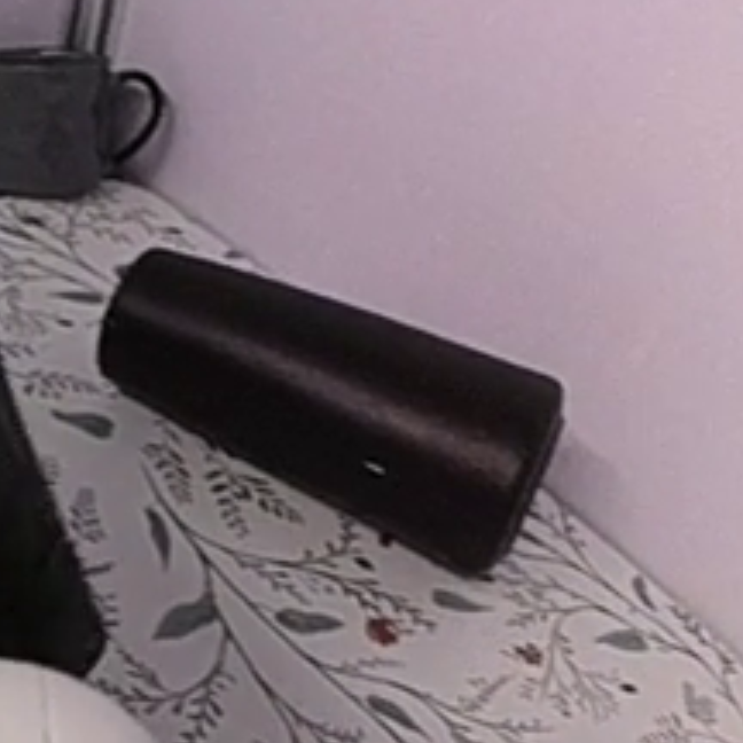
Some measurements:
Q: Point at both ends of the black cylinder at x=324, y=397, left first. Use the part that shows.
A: x=111, y=308 and x=534, y=494
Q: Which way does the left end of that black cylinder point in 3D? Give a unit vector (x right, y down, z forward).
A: x=-0.90, y=-0.38, z=0.21
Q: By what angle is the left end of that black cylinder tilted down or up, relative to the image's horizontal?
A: Up by 24°.
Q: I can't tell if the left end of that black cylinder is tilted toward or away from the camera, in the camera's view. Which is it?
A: Away from the camera.
